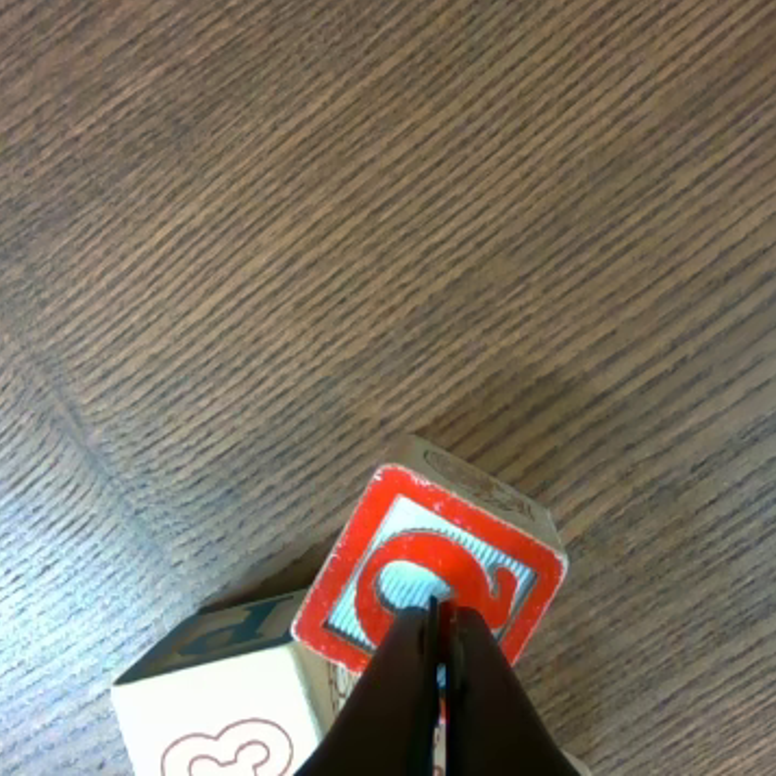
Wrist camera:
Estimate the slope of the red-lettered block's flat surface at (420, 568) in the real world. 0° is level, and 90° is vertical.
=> 1 degree
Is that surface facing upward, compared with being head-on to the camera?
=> no
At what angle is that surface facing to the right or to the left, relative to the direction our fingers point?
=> 2 degrees to the left
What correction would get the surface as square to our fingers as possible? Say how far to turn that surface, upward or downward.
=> turn it 20 degrees downward
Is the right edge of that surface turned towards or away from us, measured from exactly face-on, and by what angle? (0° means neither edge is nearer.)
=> 4 degrees towards us
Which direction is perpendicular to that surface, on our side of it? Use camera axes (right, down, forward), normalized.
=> (-0.12, 0.08, -0.99)
